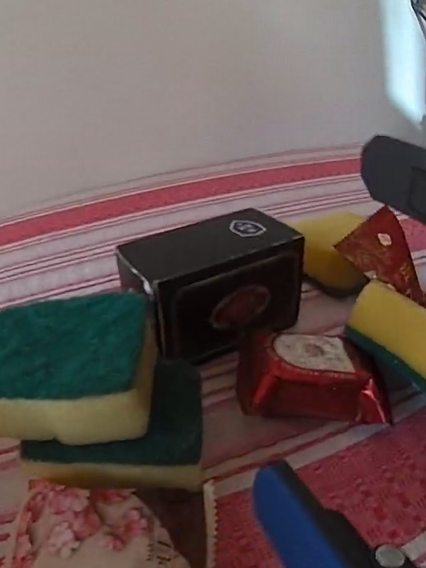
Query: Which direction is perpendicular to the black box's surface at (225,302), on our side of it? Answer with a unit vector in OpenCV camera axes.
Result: (0.50, 0.37, -0.78)
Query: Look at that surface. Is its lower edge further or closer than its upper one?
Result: further
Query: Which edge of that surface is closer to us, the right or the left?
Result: left
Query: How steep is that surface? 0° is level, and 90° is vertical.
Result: 85 degrees
